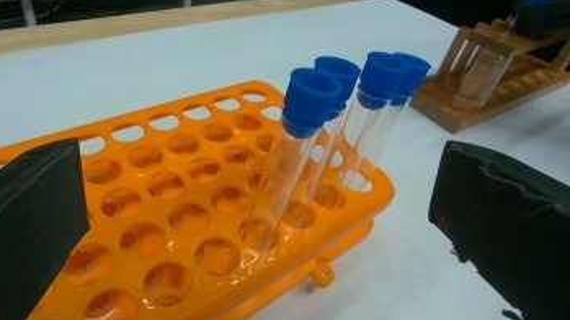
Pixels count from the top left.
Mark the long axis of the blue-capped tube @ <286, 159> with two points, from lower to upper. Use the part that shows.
<254, 248> and <318, 70>
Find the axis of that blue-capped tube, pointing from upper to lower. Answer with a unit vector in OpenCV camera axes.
(-0.26, 0.73, 0.64)
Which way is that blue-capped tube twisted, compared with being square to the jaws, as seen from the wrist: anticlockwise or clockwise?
clockwise
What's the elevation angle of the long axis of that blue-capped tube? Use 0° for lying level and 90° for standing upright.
88 degrees
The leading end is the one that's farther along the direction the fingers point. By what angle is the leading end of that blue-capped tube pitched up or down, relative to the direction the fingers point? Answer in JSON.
{"direction": "down", "degrees": 68}
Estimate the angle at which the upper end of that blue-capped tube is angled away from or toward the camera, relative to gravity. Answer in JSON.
{"direction": "away", "degrees": 2}
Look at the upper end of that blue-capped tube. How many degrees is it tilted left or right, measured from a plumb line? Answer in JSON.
{"direction": "right", "degrees": 1}
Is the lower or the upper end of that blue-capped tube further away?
the lower end
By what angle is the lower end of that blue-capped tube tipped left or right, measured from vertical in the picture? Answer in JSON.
{"direction": "left", "degrees": 20}
